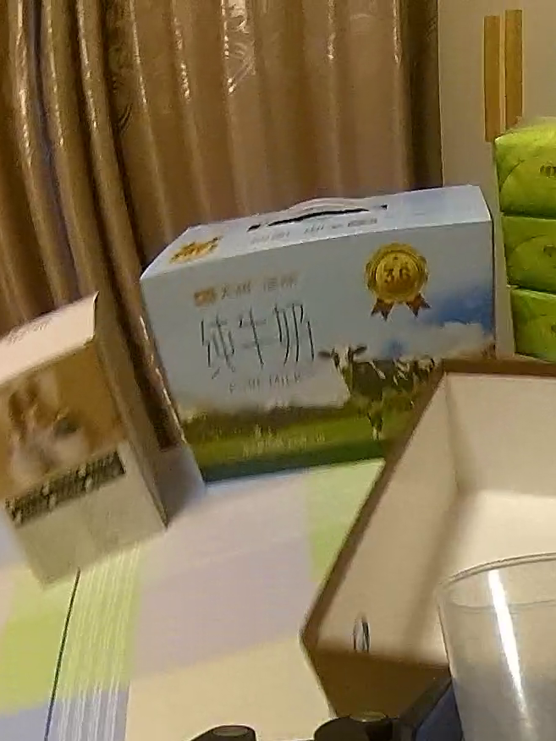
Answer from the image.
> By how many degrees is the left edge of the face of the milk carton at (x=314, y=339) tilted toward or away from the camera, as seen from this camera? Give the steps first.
Normal (right, down, forward): [-0.17, 0.45, -0.88]
Result: Away from the camera by 8 degrees
